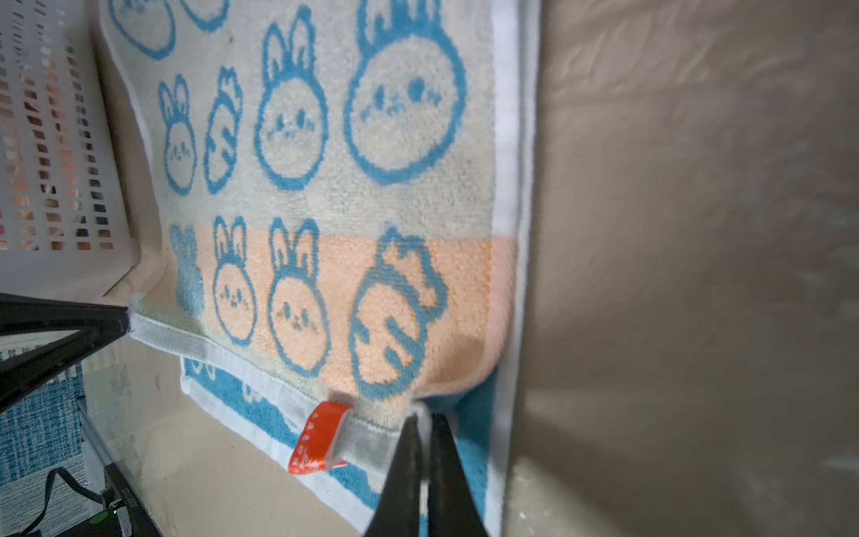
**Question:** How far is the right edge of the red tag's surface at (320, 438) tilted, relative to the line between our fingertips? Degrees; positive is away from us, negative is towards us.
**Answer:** -6

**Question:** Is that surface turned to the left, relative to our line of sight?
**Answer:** yes

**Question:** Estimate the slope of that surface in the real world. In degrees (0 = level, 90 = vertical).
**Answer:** 47°

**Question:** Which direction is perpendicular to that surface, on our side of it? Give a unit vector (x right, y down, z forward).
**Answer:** x=-0.08, y=-0.53, z=-0.84

